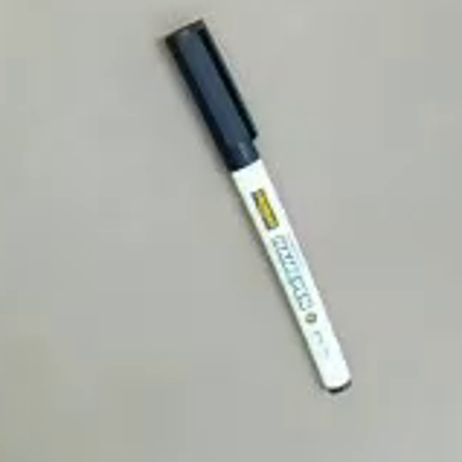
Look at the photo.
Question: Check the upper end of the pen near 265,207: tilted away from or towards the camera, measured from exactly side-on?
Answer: towards

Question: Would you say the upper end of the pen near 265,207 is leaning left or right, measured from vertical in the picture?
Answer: left

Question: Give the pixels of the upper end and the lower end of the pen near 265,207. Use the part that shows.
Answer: 180,28 and 339,391

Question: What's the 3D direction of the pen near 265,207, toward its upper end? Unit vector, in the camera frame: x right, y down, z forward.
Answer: x=-0.40, y=-0.89, z=-0.23

